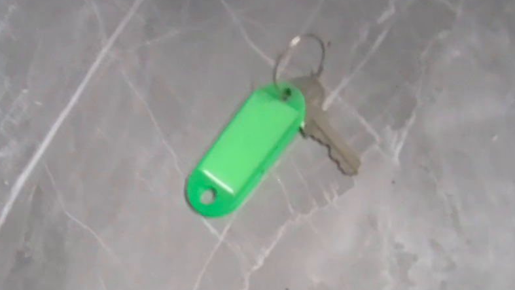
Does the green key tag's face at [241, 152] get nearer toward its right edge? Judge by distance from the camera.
yes
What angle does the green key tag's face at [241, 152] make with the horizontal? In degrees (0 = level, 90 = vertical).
3°
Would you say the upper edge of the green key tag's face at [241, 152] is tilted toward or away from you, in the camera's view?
away
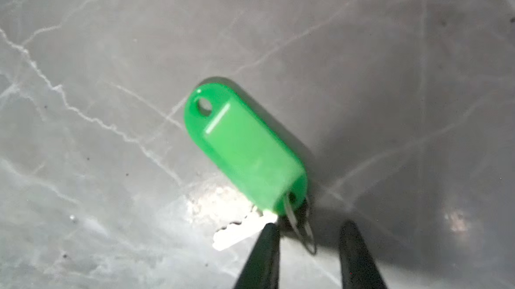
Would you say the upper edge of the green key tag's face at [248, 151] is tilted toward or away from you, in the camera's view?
toward
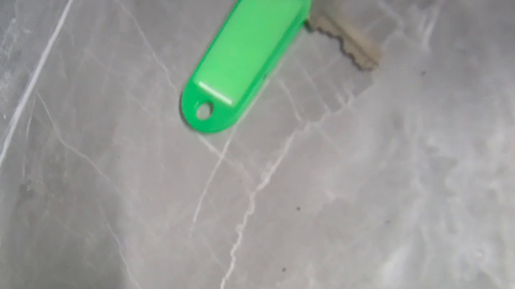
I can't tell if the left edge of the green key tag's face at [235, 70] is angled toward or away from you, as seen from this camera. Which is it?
away
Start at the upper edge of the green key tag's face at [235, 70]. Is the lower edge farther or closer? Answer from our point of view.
closer
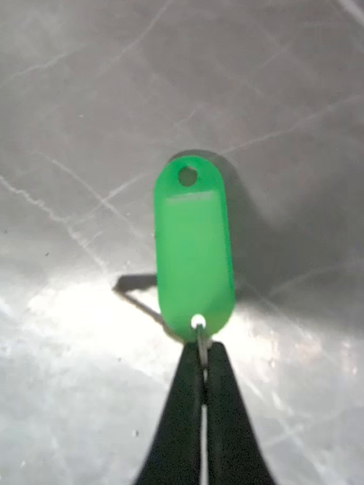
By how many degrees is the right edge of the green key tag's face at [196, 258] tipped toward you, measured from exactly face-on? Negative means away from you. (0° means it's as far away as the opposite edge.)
1
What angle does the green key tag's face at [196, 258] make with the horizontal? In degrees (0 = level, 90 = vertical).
11°
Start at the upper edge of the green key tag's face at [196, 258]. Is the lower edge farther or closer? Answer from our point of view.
farther
